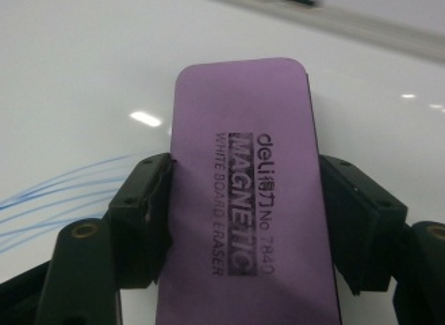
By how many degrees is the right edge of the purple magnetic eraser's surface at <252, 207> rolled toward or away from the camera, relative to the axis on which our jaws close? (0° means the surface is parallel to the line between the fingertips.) 8 deg toward
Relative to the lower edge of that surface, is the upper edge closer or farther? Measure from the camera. farther
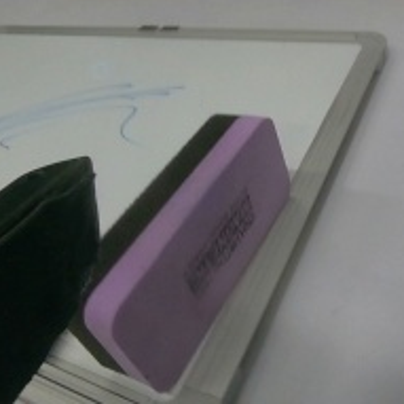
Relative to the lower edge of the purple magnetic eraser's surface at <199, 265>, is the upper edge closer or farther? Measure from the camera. closer
